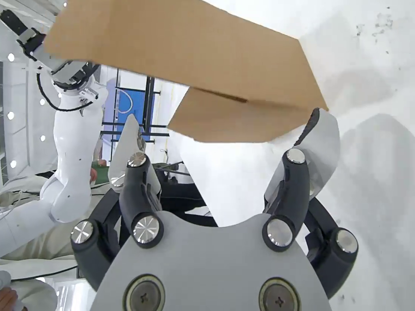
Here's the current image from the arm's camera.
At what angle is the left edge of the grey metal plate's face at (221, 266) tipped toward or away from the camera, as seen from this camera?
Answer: 3° toward the camera
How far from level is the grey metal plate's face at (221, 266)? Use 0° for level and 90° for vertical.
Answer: 77°
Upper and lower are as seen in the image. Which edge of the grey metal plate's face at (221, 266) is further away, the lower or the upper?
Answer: the upper edge
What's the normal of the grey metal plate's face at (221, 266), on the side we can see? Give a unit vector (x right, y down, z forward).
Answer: [0.01, -0.77, -0.64]
